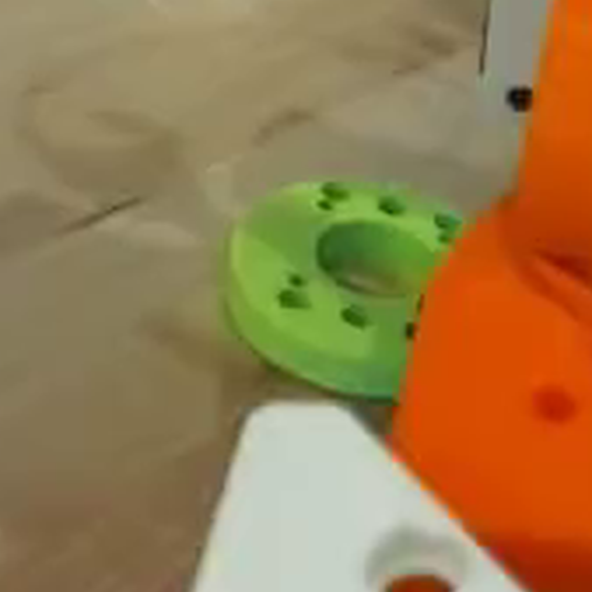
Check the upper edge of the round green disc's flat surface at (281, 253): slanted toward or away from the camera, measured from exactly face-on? away
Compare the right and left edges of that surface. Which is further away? right
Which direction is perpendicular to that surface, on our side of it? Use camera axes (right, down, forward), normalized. (0.13, -0.73, -0.67)
